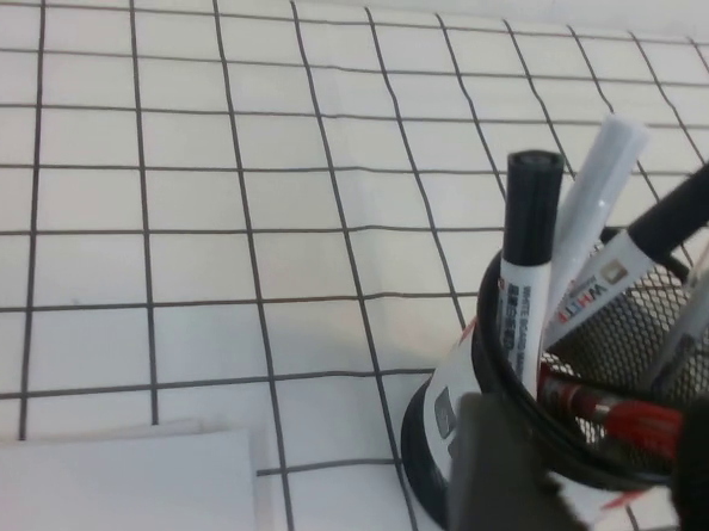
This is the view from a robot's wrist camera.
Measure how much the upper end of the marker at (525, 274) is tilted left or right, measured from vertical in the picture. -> right by 5°
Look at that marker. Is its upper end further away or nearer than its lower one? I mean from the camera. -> nearer
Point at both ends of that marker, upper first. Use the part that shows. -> (537, 151) and (515, 394)
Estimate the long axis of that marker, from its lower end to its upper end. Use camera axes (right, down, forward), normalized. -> [-0.04, -0.89, -0.46]
